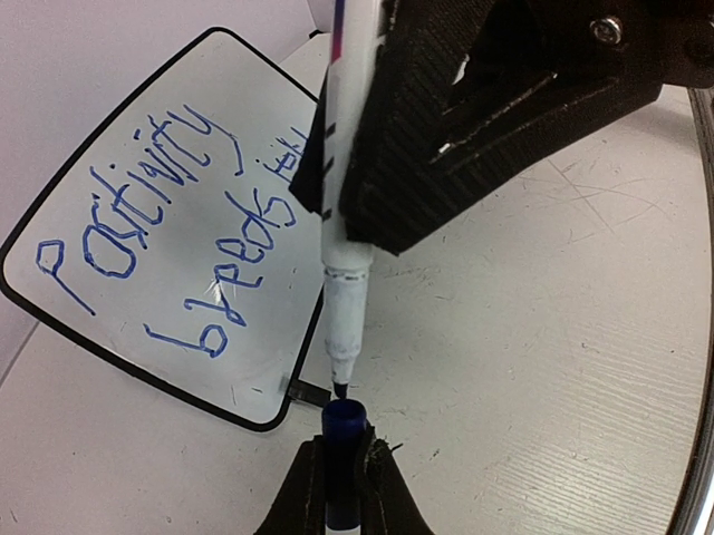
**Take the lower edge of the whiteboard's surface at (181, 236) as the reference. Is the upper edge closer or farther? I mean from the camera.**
farther

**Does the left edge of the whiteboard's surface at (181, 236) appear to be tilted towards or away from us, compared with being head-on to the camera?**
towards

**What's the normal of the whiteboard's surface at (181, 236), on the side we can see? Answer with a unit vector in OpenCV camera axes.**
[0.65, -0.27, -0.71]

